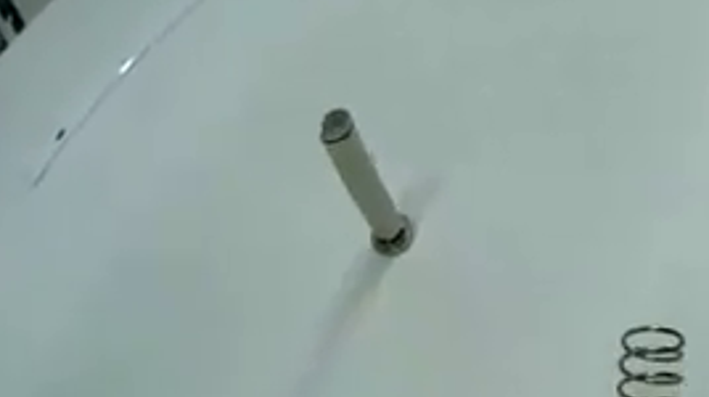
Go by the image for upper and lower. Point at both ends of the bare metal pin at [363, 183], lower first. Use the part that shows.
[402, 252] and [327, 112]
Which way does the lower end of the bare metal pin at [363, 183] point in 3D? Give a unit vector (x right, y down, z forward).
(0.38, 0.61, 0.69)
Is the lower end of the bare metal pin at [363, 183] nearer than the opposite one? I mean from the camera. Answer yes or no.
no
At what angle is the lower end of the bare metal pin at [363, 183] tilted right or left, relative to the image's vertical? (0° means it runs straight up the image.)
right by 28°
